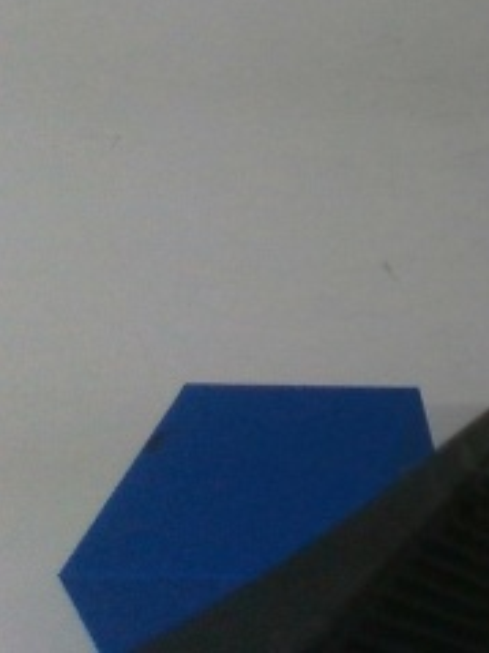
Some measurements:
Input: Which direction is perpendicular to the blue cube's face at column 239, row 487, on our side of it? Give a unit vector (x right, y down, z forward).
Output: [-0.26, -0.77, -0.58]
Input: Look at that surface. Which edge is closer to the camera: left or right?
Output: right
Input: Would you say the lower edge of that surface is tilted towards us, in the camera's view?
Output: yes
